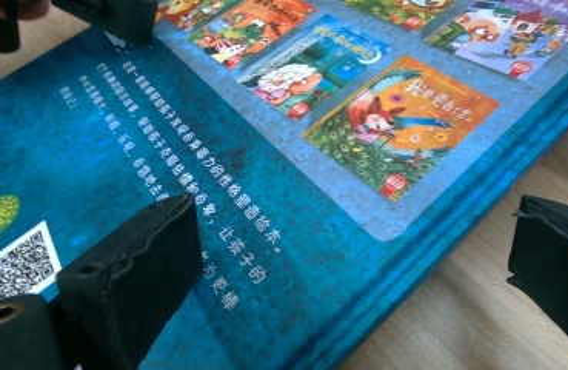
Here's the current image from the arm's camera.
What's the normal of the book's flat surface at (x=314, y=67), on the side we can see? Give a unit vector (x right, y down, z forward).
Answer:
[-0.28, -0.51, -0.81]
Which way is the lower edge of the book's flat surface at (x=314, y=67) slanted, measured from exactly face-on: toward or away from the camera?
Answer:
toward
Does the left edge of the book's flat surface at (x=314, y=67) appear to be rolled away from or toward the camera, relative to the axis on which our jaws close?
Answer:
away
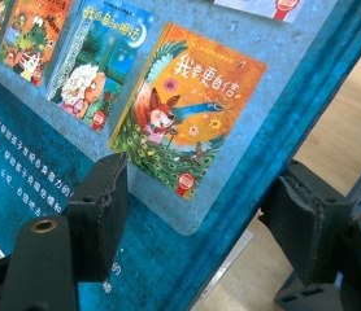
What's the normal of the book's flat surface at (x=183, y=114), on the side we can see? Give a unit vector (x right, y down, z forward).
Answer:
[-0.44, 0.00, -0.90]
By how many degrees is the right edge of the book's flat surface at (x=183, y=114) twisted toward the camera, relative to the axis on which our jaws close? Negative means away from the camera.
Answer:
28
